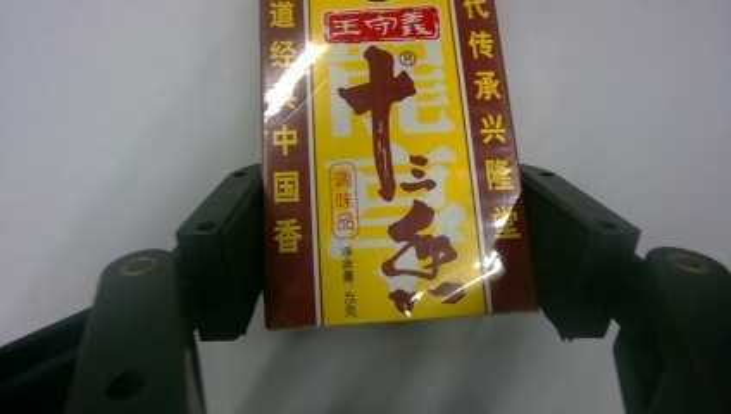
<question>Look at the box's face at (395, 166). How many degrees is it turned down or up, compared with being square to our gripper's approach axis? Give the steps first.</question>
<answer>Normal (right, down, forward): (0.01, -0.18, -0.98)
Fingers: (0.00, -0.30, 0.95)
Result: up by 28 deg</answer>
